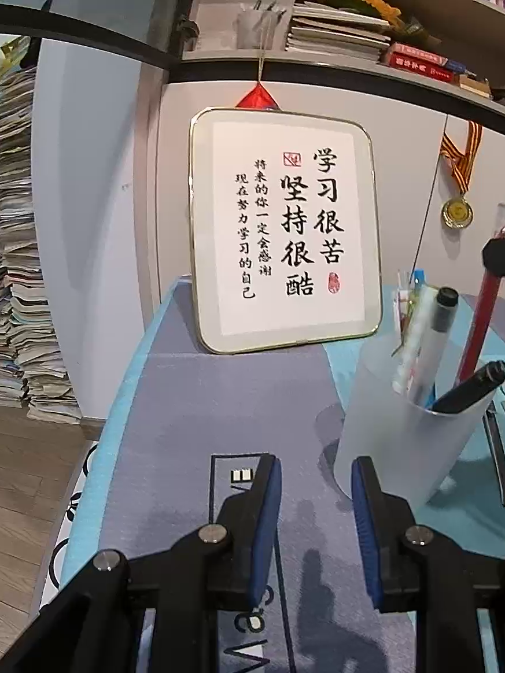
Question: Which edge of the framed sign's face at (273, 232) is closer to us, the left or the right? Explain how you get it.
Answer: Normal (right, down, forward): x=0.25, y=0.10, z=-0.96
Result: the left edge

